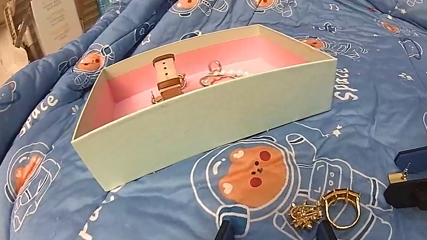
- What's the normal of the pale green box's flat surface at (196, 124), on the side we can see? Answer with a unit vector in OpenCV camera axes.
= (0.28, 0.49, -0.83)
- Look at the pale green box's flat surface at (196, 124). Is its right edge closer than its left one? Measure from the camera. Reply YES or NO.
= NO
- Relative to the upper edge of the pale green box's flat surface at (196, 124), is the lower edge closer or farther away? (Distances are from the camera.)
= farther away
